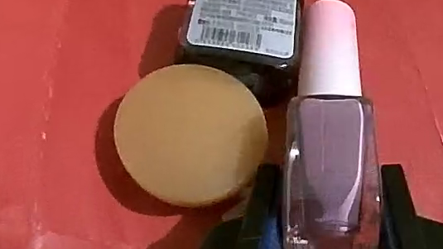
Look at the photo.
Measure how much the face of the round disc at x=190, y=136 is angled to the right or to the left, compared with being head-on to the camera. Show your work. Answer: Normal (right, down, forward): [0.06, -0.34, -0.94]
Result: 0°.
